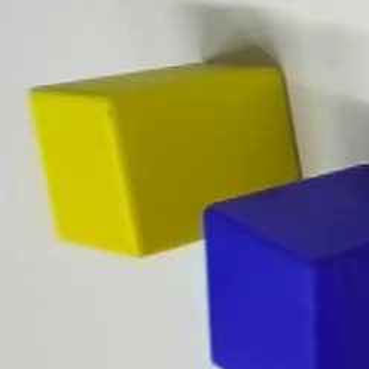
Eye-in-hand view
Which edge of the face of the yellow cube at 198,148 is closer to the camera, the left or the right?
The left edge.
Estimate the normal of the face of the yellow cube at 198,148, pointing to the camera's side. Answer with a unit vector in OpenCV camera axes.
(0.43, 0.06, -0.90)
